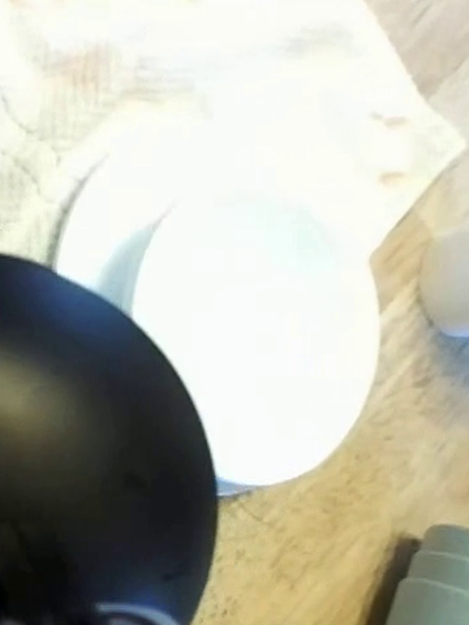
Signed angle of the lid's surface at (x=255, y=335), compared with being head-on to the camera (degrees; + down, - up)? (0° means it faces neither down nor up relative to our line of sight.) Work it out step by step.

Normal (right, down, forward): [0.67, -0.11, -0.74]
Result: -7

